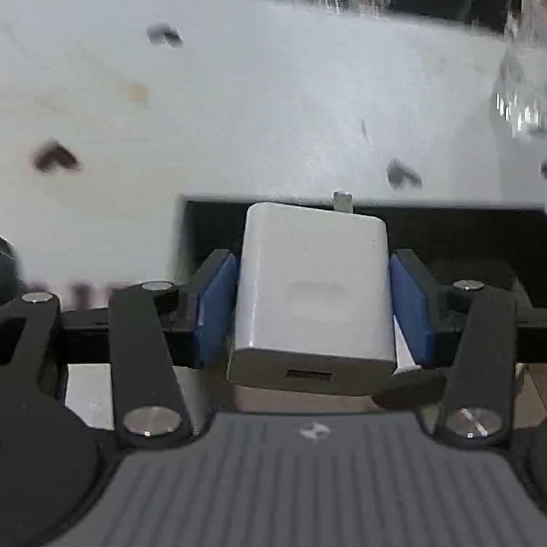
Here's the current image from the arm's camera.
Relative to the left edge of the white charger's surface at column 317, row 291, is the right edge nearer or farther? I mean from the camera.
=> farther
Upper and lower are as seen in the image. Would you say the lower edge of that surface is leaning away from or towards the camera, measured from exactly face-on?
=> towards
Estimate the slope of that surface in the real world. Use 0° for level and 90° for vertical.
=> 8°
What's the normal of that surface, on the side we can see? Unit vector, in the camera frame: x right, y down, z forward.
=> x=0.11, y=-0.54, z=-0.83
